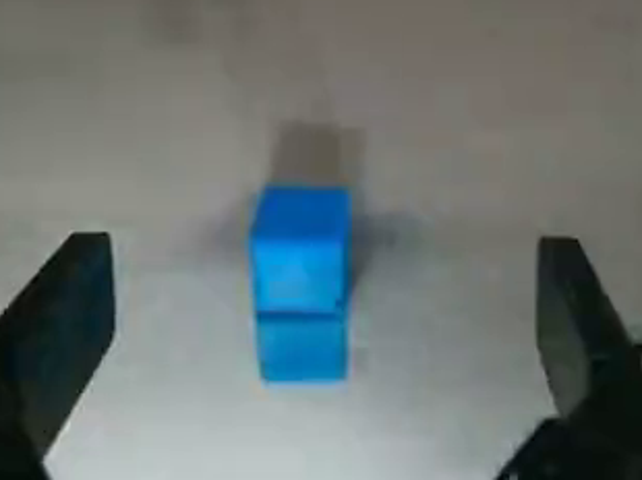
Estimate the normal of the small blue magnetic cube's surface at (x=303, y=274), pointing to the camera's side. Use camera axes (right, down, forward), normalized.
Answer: x=-0.09, y=0.63, z=-0.77
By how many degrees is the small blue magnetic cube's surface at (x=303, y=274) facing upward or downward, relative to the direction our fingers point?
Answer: down by 15°
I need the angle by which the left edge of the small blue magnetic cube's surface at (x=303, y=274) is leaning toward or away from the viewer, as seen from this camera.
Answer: away by 8°
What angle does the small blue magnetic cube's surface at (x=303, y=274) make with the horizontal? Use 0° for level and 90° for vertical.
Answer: 2°
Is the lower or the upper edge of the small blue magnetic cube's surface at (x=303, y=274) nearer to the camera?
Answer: upper
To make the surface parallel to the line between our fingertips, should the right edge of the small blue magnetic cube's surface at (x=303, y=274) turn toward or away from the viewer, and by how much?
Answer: turn it away from the viewer by 1°
